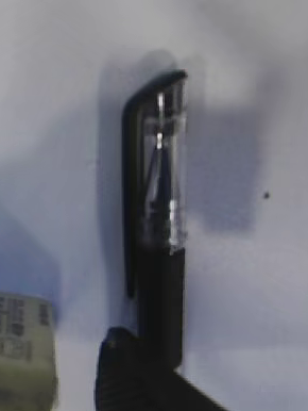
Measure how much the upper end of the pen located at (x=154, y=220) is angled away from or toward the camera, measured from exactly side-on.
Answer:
toward by 19 deg
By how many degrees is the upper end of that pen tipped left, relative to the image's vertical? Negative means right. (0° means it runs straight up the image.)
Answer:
2
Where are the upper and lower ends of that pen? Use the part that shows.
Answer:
(x=149, y=73) and (x=161, y=367)
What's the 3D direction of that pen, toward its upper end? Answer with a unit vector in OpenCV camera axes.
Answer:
[-0.05, -0.96, -0.27]
